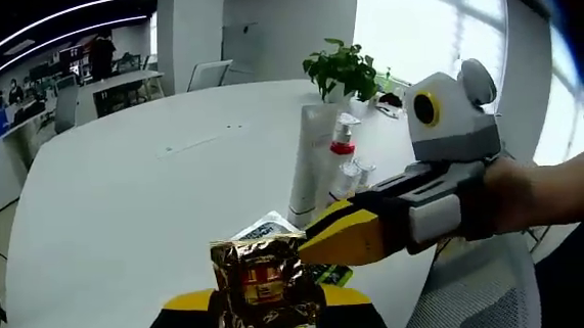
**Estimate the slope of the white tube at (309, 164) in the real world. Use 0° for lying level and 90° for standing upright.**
88 deg

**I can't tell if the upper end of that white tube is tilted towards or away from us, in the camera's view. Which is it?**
towards

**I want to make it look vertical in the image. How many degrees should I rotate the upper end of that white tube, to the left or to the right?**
turn it left by 10 deg

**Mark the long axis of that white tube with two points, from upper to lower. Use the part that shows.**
(320, 101) and (296, 227)

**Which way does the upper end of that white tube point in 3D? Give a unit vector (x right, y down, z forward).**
[0.12, -0.86, -0.49]

